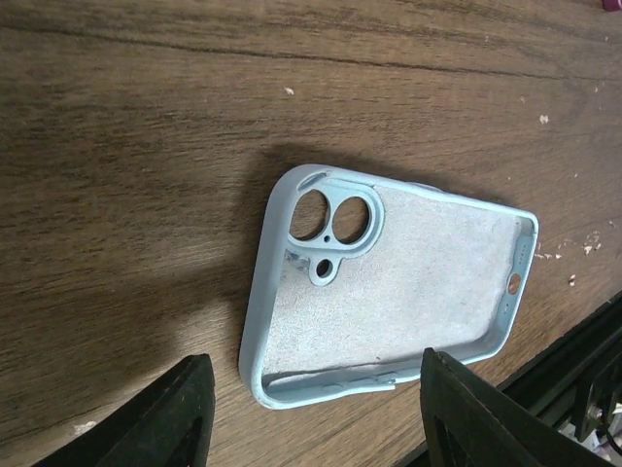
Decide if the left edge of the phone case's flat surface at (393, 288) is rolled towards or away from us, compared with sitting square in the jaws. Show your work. Normal (right, down, forward): (0.56, 0.23, -0.80)
Line between the fingertips: (1.00, -0.01, -0.02)
Result: Towards us.
